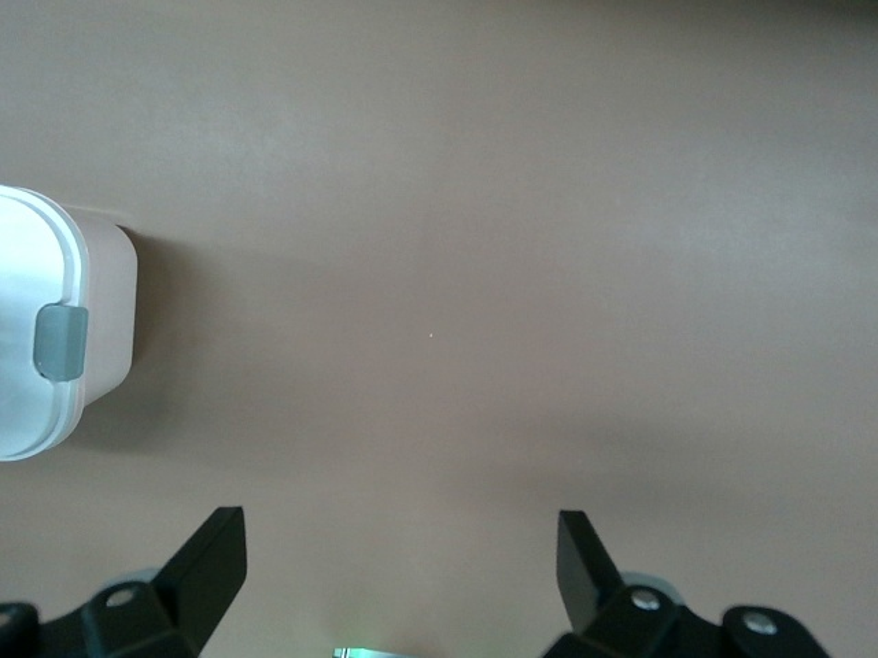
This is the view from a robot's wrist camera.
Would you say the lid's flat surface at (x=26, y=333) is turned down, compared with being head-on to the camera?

Yes

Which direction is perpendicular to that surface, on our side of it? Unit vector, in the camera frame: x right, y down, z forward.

(0.05, 0.16, -0.99)

